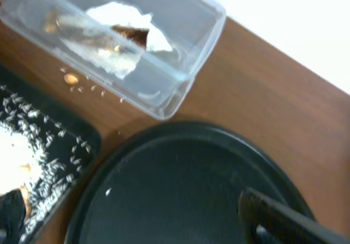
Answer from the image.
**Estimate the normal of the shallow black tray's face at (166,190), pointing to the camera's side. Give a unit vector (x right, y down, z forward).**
[0.43, -0.39, -0.81]

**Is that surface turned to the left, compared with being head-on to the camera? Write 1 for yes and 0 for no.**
0

